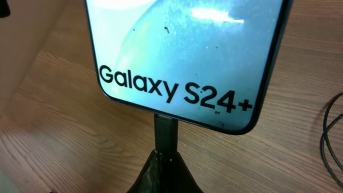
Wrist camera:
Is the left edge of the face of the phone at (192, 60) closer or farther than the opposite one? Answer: farther
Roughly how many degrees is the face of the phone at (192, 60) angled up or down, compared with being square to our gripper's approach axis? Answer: 0 degrees
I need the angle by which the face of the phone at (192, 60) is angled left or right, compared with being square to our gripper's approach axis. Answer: 21 degrees left
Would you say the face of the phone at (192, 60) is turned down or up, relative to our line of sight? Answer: down
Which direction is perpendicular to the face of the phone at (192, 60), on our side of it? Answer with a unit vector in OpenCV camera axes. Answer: (-0.36, 0.39, -0.84)
